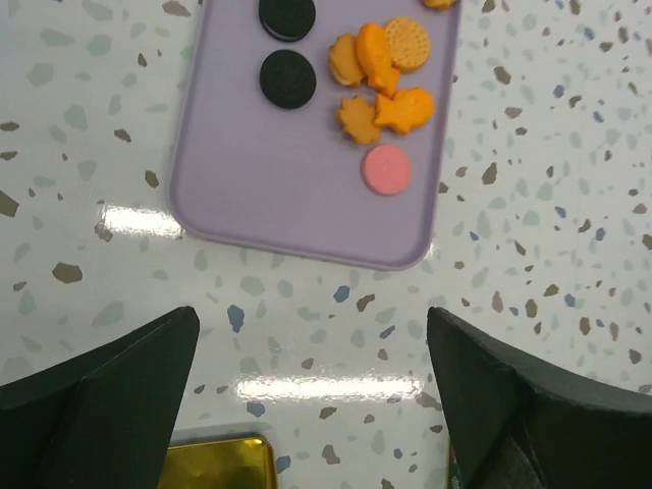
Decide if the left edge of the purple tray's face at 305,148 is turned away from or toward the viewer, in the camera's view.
Toward.
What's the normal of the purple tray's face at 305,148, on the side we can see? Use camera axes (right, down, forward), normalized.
[0.26, -0.04, -0.97]
